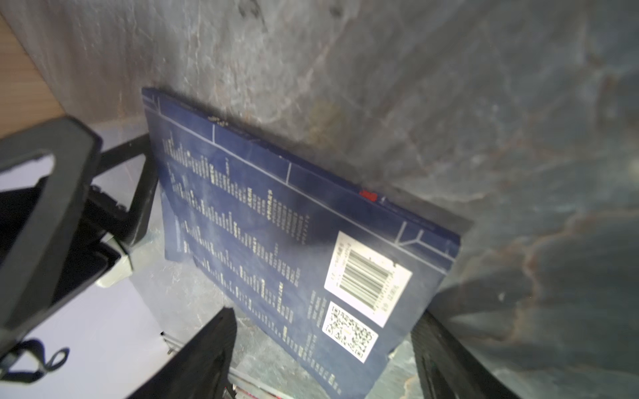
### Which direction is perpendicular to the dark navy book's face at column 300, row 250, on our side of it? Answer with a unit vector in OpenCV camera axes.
(-0.55, 0.39, -0.74)

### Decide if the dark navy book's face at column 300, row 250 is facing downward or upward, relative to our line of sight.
Downward

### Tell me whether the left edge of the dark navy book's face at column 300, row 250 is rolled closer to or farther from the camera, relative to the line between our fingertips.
Farther from the camera

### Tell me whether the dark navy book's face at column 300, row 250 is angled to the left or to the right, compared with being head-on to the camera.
To the left

